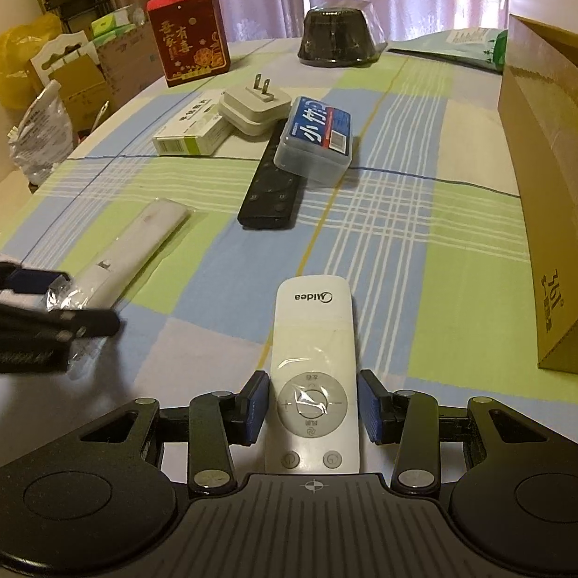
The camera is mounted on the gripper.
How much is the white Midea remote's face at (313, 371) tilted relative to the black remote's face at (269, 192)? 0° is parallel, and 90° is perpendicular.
6°
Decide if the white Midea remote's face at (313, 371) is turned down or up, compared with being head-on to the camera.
up
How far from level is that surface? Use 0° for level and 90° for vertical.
3°
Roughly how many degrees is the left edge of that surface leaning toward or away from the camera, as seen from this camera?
3° away from the camera
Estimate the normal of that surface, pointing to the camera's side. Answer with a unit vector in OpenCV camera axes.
x=-0.11, y=-0.61, z=-0.78
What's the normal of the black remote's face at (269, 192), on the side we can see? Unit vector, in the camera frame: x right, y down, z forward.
x=-0.18, y=-0.55, z=-0.82
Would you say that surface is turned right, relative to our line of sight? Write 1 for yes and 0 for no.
0
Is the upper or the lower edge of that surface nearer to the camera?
the lower edge
